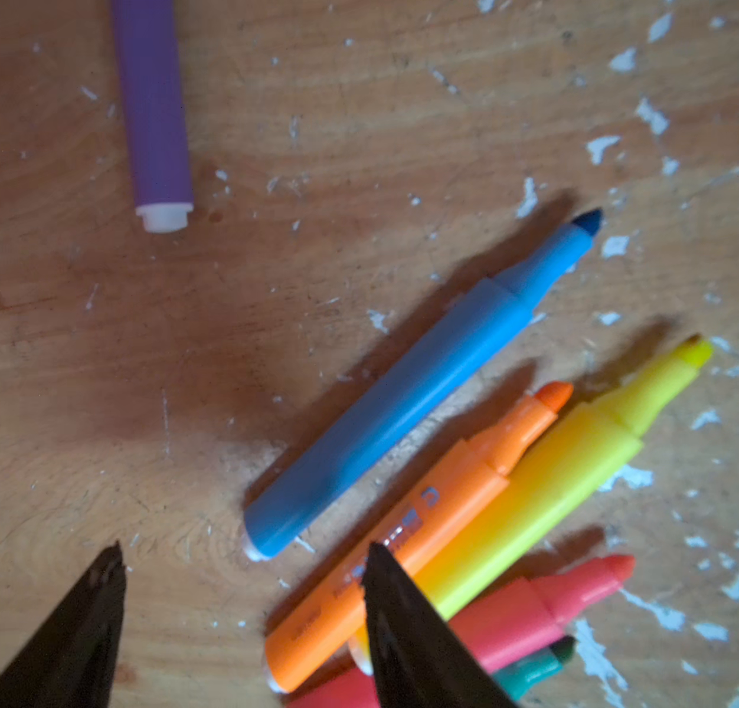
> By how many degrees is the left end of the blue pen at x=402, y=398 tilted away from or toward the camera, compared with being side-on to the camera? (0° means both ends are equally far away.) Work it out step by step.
Ends: left x=242, y=547; right x=601, y=210
Axis, right to left (right, down, forward): x=-0.71, y=0.70, z=0.09
Result: away by 8°
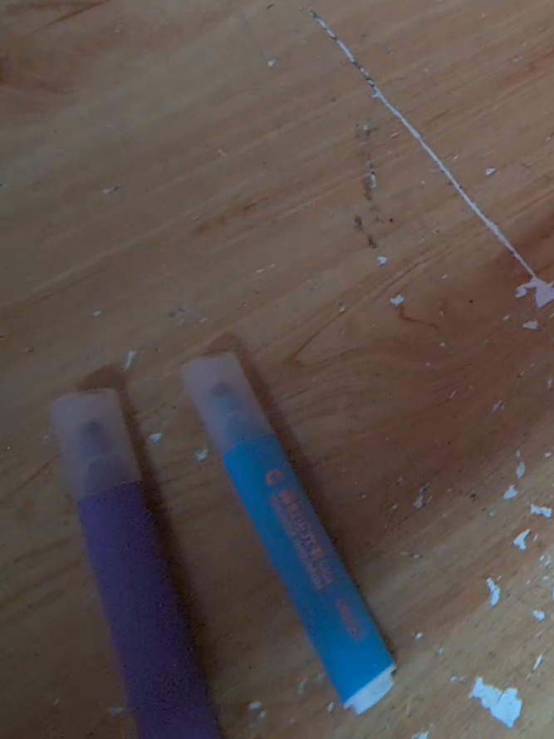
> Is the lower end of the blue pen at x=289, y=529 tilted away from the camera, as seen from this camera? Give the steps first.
Ends: lower x=378, y=700; upper x=199, y=358
Axis, upper to lower (right, down, forward): x=0.40, y=0.83, z=-0.39
Result: no
